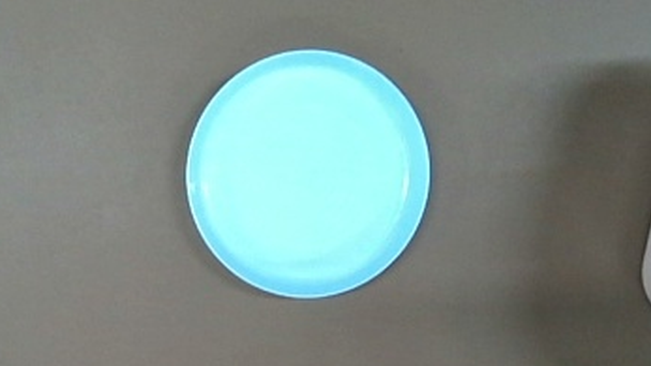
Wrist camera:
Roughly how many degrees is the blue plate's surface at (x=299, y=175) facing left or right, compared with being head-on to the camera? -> 4° right.
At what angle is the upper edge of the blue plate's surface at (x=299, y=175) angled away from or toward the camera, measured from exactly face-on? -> 3° away.
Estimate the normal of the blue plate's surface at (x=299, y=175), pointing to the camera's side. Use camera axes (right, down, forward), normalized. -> (0.11, -0.04, -0.99)
